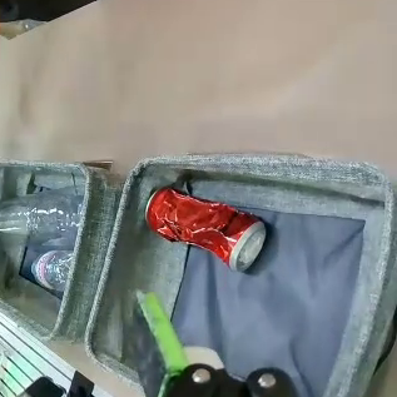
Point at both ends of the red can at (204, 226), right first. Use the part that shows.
(262, 247) and (147, 205)

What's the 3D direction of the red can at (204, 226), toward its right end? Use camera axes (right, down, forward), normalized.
[0.78, 0.24, -0.58]

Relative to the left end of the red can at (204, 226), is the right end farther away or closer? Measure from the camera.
closer

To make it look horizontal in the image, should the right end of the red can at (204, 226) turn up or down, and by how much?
turn it up by 20 deg

